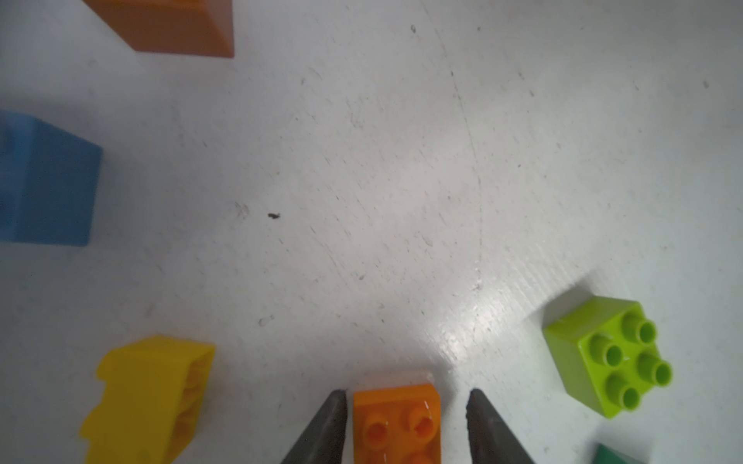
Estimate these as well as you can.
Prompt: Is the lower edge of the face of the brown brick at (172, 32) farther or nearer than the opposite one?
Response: Farther

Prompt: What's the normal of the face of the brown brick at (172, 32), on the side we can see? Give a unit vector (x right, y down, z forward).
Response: x=0.07, y=0.96, z=-0.28

